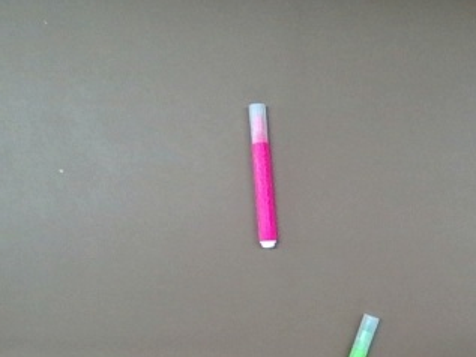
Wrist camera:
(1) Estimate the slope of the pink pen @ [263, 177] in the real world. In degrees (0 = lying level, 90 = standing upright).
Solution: 0°
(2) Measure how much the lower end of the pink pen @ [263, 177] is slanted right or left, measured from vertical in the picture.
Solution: Right by 5°
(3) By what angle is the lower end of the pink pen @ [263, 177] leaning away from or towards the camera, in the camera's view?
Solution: Towards the camera by 5°
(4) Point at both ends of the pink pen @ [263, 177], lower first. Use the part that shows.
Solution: [269, 248] and [257, 103]
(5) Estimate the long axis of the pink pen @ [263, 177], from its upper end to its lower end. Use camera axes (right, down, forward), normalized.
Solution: x=0.08, y=0.99, z=-0.09
